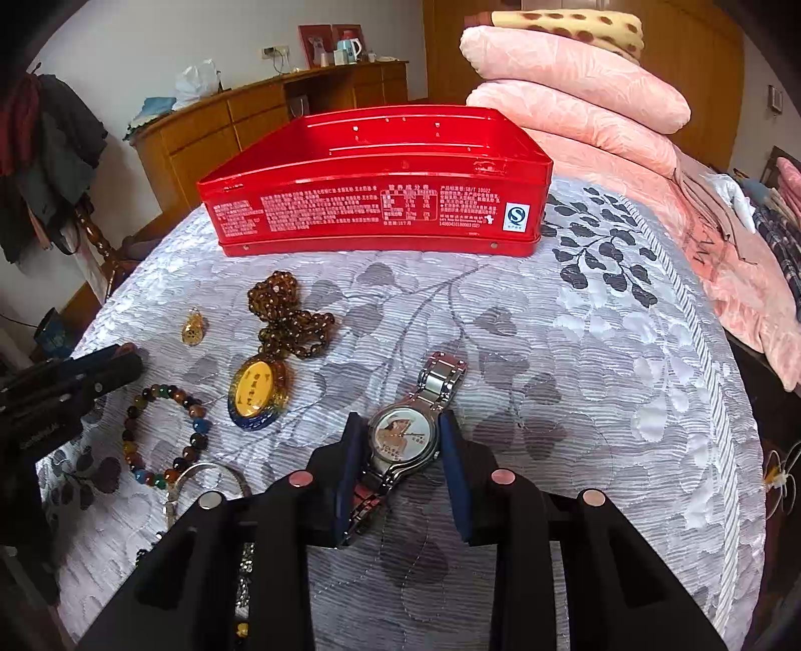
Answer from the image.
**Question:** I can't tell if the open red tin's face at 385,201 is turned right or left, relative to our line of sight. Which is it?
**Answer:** Left

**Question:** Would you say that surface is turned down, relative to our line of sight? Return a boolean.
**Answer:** True

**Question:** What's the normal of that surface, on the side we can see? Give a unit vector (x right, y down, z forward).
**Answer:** (-0.10, 0.74, -0.67)

